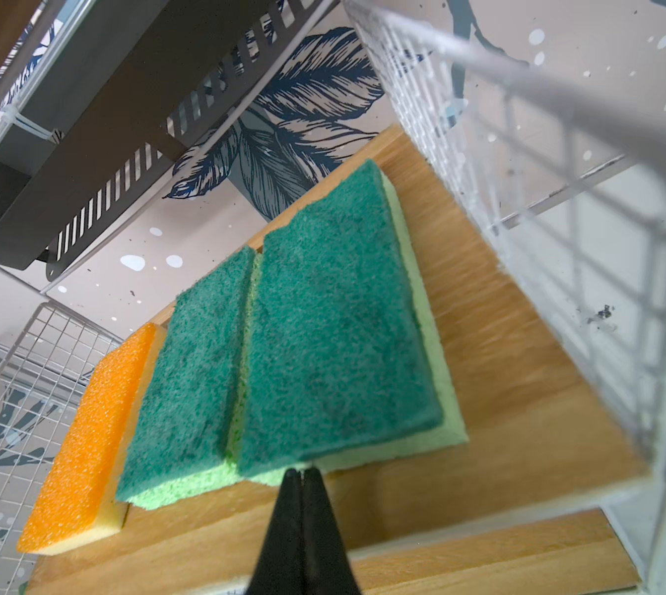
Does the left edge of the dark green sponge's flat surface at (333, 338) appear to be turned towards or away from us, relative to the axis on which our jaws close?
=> away from us
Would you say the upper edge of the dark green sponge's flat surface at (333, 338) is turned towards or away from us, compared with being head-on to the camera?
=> away from us
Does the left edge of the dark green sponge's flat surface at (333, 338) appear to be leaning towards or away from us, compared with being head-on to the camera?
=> away from us
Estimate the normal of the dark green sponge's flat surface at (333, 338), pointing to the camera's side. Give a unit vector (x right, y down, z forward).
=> (-0.53, -0.53, -0.67)
